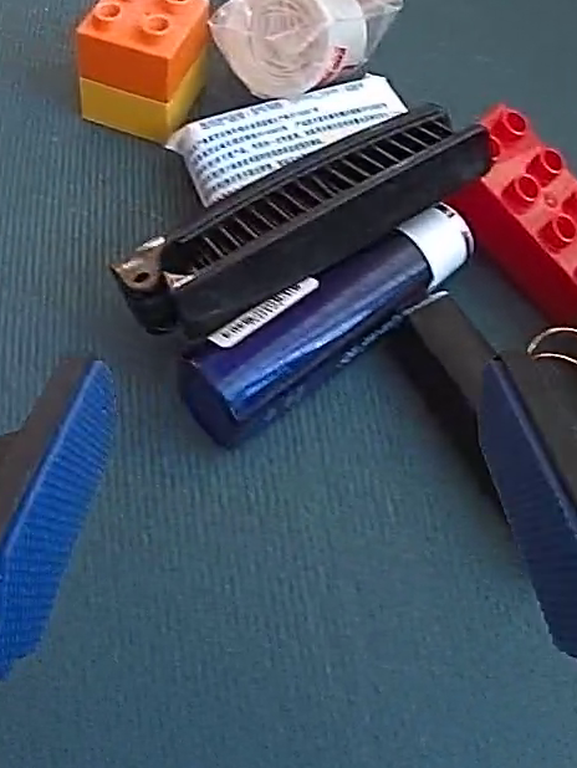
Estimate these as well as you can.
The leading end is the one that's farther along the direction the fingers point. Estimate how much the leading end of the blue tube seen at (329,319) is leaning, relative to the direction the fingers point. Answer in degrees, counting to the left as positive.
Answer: -53
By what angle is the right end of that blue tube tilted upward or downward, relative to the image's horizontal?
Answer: Up by 33 degrees
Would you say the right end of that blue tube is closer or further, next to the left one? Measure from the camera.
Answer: Further
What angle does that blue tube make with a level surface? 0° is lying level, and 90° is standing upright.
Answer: 1 degree
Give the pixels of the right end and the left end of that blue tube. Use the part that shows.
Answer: (468,224) and (188,409)
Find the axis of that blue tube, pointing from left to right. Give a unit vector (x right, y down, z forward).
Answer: [0.77, -0.52, 0.36]
